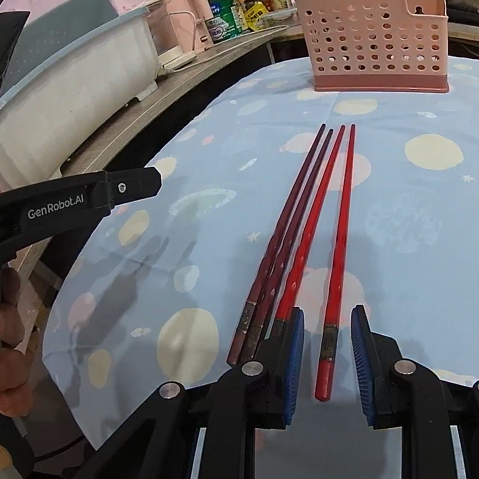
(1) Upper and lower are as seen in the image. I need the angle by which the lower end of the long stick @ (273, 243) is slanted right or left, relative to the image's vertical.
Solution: 21 deg left
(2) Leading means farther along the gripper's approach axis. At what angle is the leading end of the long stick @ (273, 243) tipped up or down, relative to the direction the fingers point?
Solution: 40 deg up
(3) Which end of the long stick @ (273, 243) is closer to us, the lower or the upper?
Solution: lower
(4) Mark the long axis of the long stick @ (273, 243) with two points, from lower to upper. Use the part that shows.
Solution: (230, 365) and (324, 124)
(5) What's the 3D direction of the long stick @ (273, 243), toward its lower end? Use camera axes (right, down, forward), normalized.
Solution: [-0.37, 0.78, -0.50]
